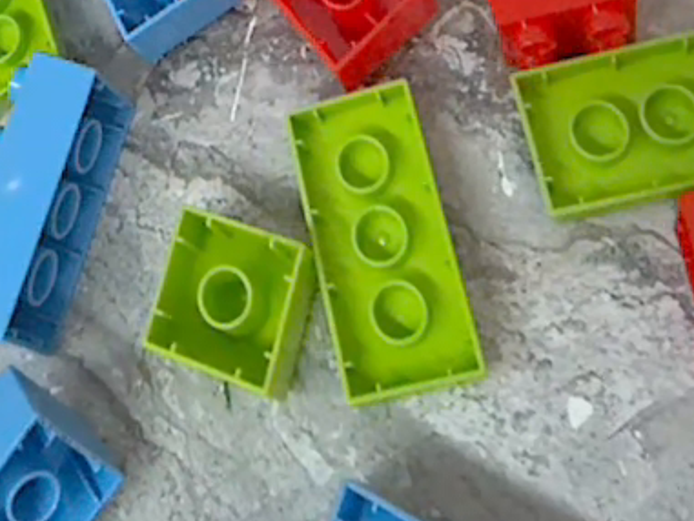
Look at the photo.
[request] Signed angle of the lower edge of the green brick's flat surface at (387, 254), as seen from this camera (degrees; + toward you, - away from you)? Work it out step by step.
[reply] Normal (right, down, forward): x=-0.18, y=-0.13, z=-0.97
Result: 8
